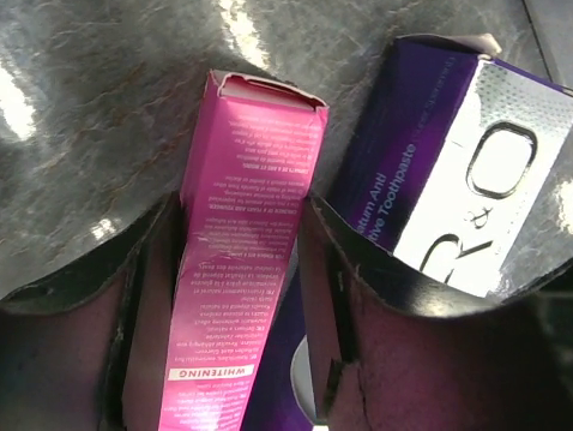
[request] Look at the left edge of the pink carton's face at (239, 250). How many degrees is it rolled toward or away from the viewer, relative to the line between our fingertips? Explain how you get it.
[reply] Normal (right, down, forward): (0.33, 0.44, -0.84)
Line between the fingertips: (1.00, -0.01, 0.08)
Result: Toward by 15 degrees.
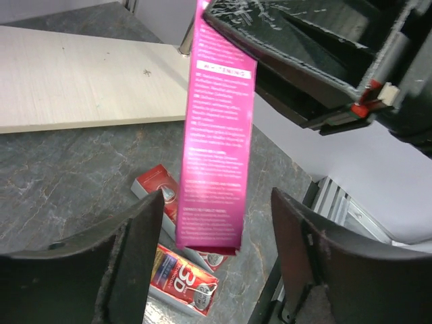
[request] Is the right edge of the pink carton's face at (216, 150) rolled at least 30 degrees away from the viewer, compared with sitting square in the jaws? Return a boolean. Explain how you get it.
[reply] Normal (right, down, forward): (0.23, -0.05, -0.97)
Line between the fingertips: (1.00, -0.01, -0.02)
Result: False
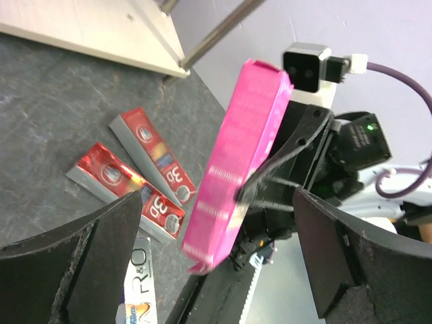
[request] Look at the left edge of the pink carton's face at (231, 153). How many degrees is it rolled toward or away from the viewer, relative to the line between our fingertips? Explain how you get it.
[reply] Normal (right, down, forward): (-0.28, 0.05, -0.96)
Line between the fingertips: (1.00, -0.01, -0.02)
Result: Away by 15 degrees.
